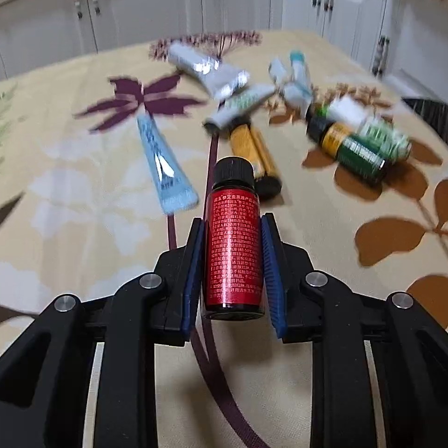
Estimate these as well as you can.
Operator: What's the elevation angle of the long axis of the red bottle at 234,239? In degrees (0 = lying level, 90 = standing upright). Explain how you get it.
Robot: Ends: upper 235,156; lower 232,320
Axis, lower to upper (right, down, forward): (0.04, -0.87, 0.50)
Up: (-0.04, -0.56, -0.83)
Result: 4°
